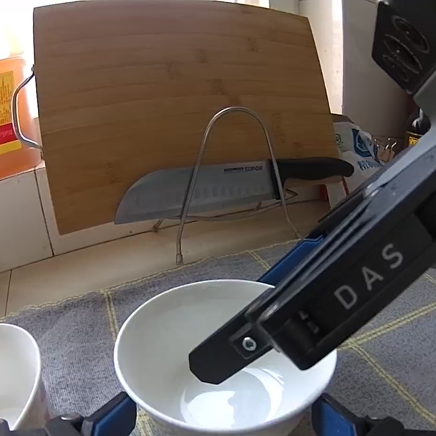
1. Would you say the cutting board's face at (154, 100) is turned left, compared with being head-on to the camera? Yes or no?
No.
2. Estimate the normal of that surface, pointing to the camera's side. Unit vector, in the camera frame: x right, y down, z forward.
(0.45, -0.03, -0.89)
